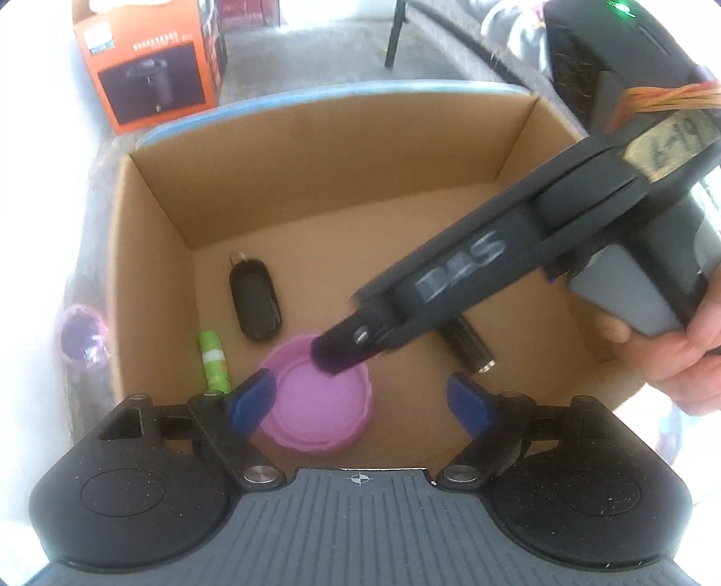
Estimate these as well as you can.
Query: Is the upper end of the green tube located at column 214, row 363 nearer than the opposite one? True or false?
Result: false
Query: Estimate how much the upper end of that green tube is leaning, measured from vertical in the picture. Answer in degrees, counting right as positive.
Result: -13
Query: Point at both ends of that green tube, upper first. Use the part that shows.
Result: column 206, row 330 and column 222, row 395
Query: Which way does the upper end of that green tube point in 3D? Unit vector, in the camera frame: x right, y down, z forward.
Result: x=-0.35, y=-0.87, z=0.35
